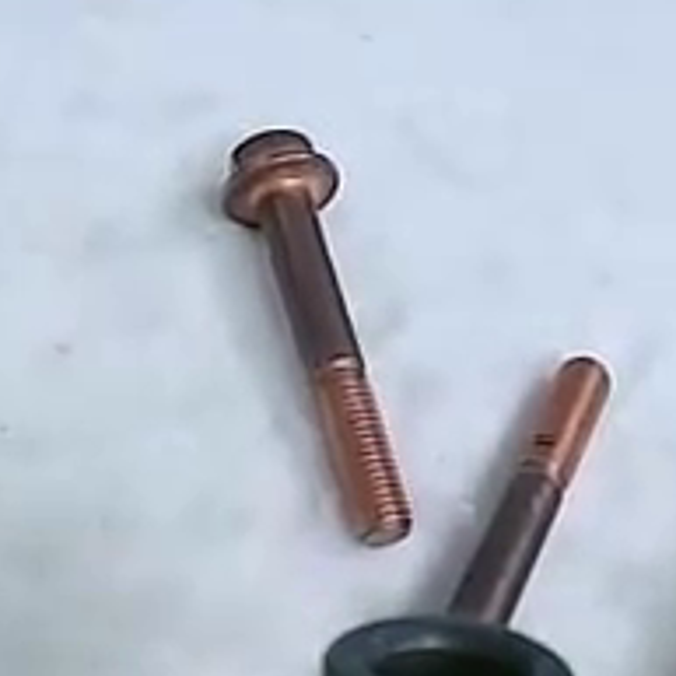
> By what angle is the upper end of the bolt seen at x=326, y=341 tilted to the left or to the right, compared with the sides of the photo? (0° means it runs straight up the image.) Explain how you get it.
Ends: upper x=260, y=132; lower x=389, y=543
Result: To the left by 17°
